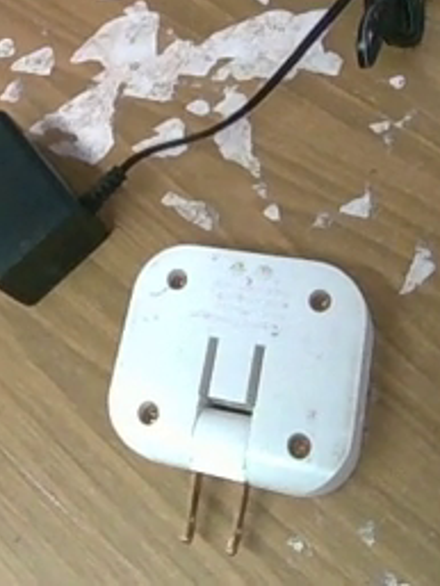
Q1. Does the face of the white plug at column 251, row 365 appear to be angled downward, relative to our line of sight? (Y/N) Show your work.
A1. Normal (right, down, forward): (-0.25, -0.26, -0.93)
Result: N

